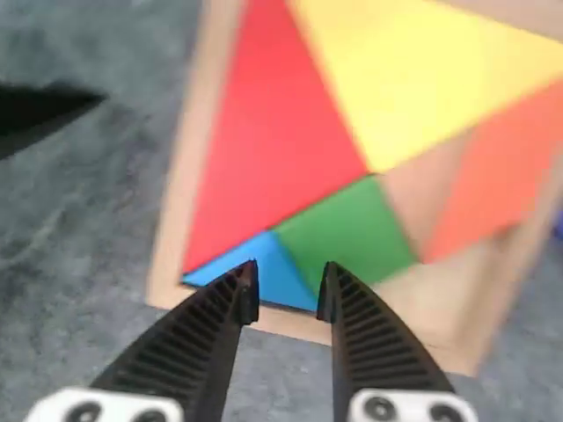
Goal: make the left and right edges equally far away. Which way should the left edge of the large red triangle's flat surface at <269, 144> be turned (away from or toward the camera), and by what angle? Turn it 3 deg toward the camera
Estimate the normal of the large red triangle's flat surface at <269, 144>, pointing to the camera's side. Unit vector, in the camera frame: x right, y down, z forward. x=-0.02, y=0.28, z=-0.96
